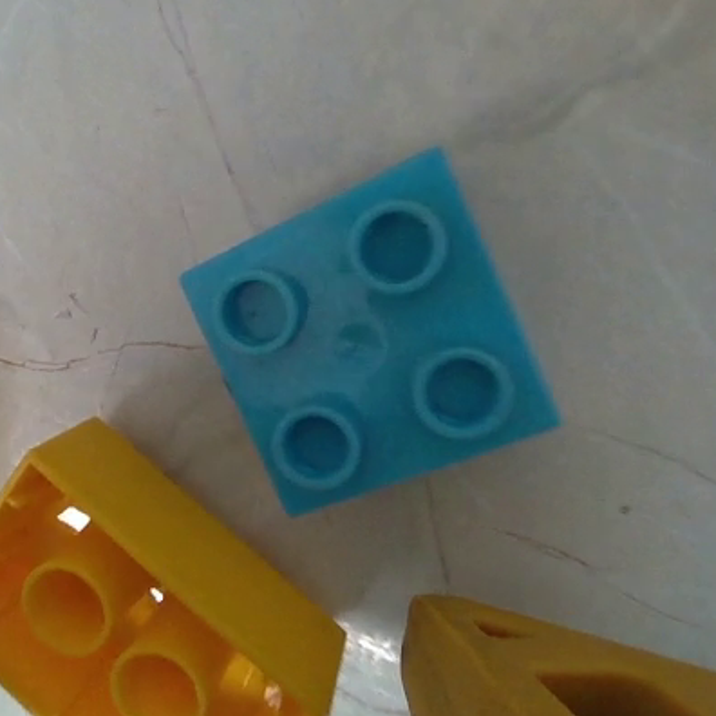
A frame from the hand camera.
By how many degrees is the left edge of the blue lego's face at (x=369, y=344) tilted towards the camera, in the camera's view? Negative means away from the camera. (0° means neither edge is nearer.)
-7
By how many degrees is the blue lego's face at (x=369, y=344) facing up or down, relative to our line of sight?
Down by 6°
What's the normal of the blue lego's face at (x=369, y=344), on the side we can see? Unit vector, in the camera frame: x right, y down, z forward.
[-0.14, 0.12, -0.98]
